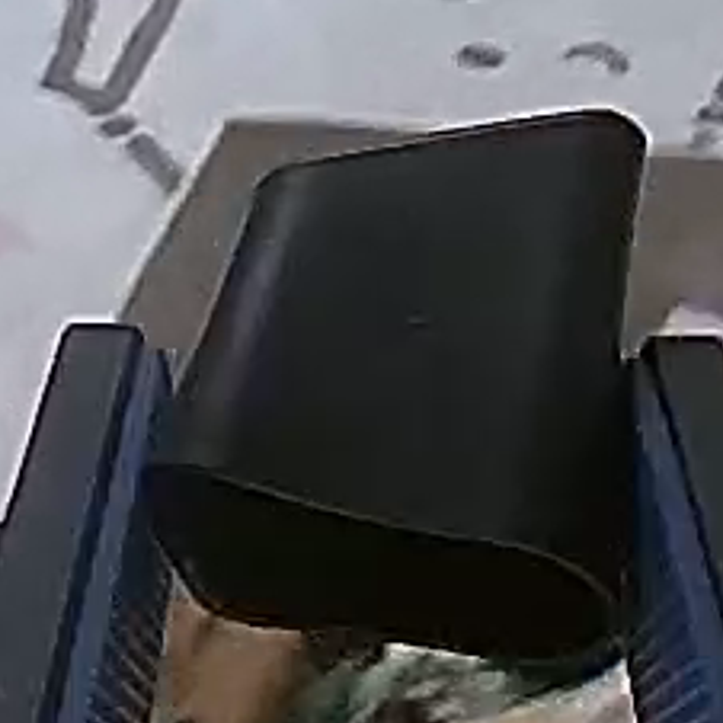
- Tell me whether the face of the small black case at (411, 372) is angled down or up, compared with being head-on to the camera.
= up
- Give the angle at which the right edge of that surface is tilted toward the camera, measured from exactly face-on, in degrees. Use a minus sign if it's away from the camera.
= 3
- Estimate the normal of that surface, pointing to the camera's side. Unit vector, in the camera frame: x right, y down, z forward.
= x=-0.07, y=-0.50, z=-0.86
